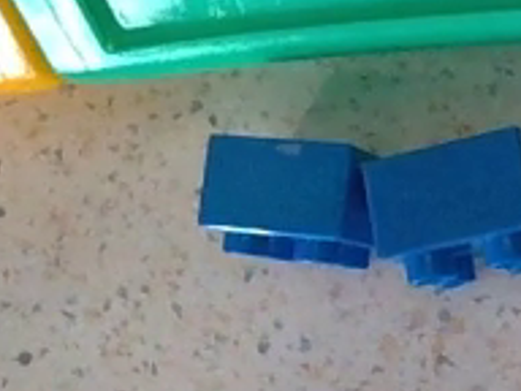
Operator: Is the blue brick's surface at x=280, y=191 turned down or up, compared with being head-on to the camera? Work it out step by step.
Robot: Normal (right, down, forward): [-0.44, -0.14, -0.89]
Result: Up
